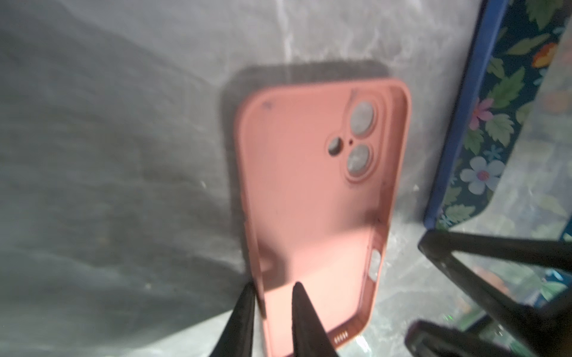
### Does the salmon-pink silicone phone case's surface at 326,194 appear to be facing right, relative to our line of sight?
yes

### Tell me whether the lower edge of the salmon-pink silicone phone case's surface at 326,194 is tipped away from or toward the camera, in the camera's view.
away

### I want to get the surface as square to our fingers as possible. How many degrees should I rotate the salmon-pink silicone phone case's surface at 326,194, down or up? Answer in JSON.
{"turn": "down", "degrees": 5}

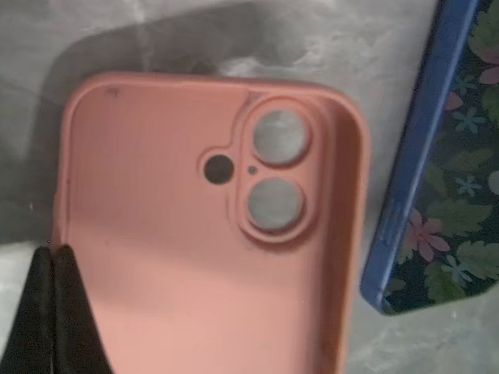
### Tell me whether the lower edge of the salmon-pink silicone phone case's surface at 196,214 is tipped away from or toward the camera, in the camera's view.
away

